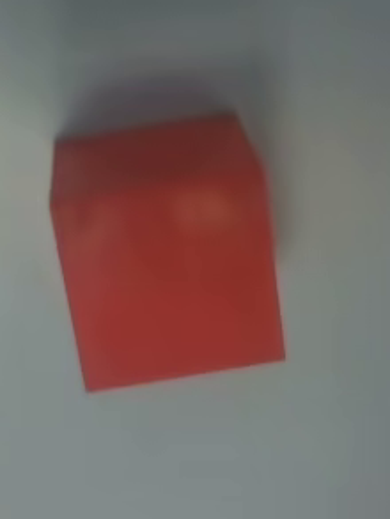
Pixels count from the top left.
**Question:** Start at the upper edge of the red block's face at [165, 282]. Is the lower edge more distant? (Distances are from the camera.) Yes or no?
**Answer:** Yes

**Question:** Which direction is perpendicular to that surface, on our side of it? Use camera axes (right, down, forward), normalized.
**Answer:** (0.11, 0.38, -0.92)

